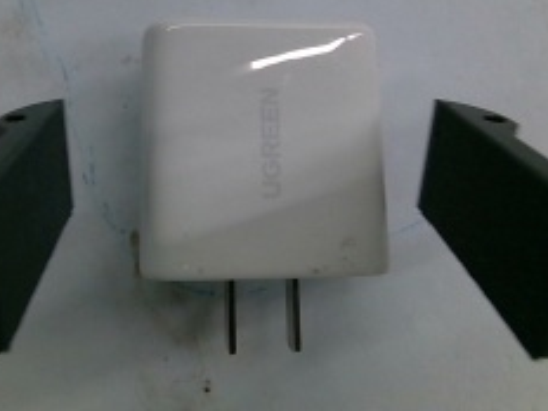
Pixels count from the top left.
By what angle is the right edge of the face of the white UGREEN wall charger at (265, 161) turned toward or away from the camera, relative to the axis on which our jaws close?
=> 3 degrees away from the camera.
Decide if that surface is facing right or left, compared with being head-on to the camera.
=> Right.
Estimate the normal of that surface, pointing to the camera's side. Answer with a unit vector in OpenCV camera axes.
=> (0.19, 0.02, -0.98)
